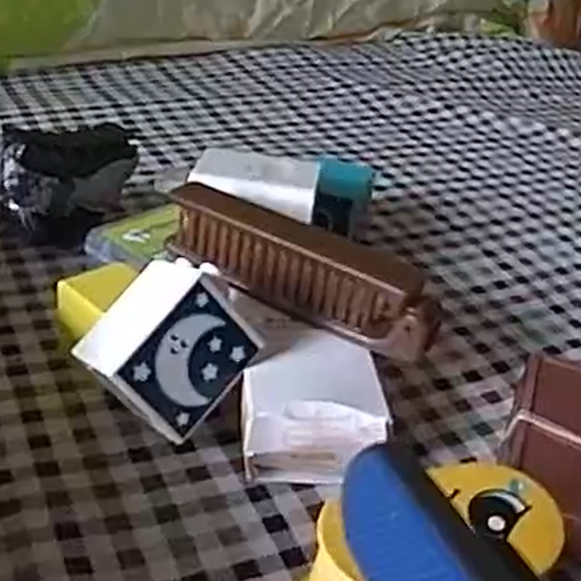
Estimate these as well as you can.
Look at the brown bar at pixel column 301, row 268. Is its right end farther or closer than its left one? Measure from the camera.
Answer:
closer
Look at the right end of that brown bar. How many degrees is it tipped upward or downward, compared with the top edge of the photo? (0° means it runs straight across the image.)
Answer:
23° down
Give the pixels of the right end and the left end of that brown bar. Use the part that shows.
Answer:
column 436, row 326 and column 164, row 211
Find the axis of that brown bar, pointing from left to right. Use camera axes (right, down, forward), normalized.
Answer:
(0.83, 0.36, -0.42)
